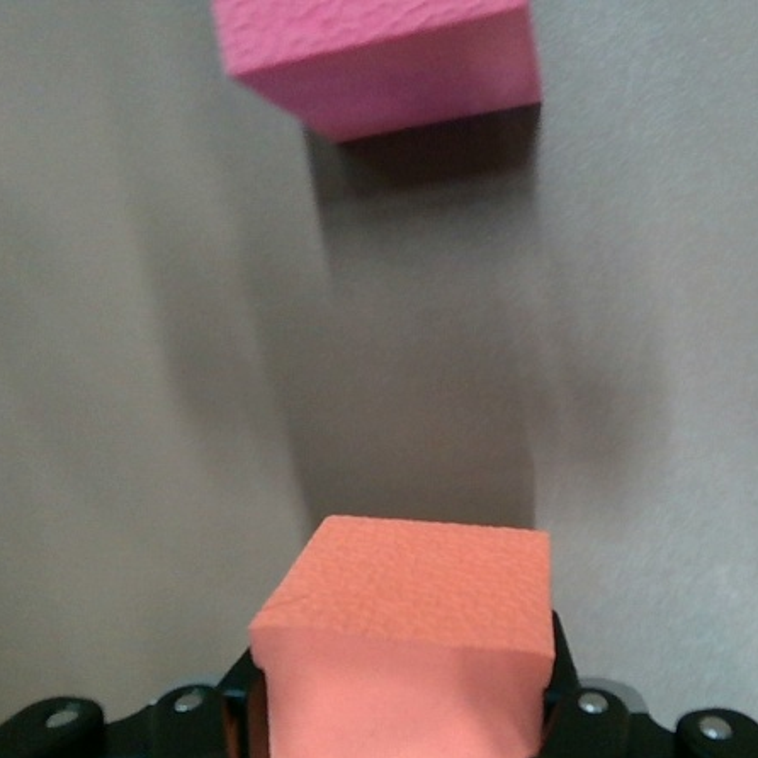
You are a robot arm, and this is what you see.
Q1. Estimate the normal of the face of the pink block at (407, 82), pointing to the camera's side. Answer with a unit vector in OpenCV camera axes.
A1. (0.15, 0.99, 0.06)

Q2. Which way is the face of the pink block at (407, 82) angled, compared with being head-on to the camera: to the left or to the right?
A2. to the right

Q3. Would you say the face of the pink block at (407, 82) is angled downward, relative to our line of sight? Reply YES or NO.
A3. YES

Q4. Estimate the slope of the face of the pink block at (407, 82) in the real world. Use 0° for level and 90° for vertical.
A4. 90°

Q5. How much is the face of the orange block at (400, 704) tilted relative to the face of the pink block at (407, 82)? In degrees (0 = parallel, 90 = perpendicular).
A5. 89°

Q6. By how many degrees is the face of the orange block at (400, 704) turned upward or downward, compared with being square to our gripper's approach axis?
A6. 5° downward

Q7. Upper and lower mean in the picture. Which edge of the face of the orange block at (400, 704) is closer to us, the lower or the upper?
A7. the upper edge

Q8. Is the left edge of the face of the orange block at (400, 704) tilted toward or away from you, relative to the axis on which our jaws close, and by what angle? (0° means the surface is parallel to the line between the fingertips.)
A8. 7° away from me

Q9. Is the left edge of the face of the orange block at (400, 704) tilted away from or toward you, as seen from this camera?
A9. away from me

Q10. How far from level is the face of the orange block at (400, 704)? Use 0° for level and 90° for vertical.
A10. 3°

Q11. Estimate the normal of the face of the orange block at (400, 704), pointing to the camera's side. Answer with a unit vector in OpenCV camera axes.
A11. (-0.23, 0.12, -0.97)

